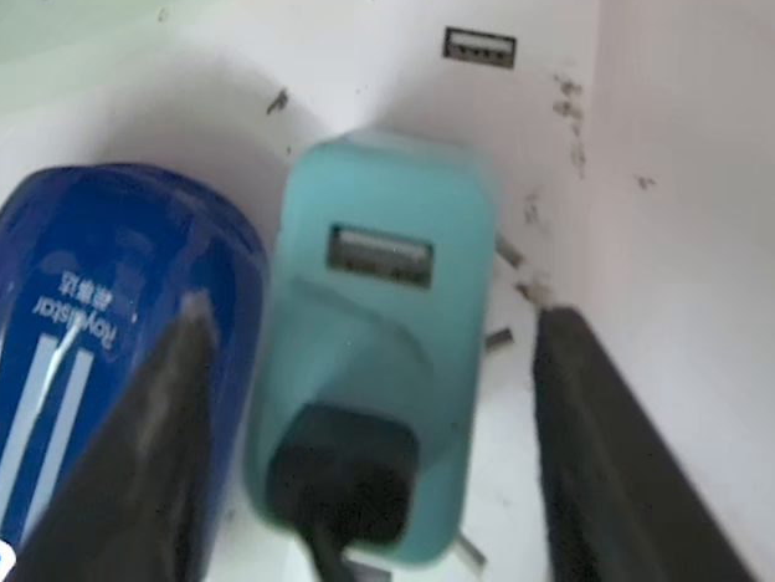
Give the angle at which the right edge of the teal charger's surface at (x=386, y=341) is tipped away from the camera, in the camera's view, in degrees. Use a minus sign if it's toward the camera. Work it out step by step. Normal (right, down, forward): x=0.07, y=0.06, z=-1.00
Result: 4
